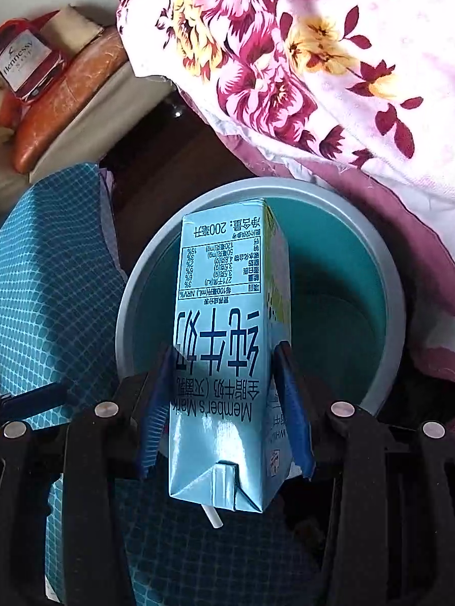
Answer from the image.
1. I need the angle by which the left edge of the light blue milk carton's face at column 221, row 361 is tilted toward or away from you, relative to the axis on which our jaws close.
21° away from me
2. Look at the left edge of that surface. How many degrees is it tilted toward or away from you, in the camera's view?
21° away from me
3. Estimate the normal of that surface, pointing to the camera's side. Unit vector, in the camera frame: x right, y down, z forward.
[-0.34, -0.23, -0.91]
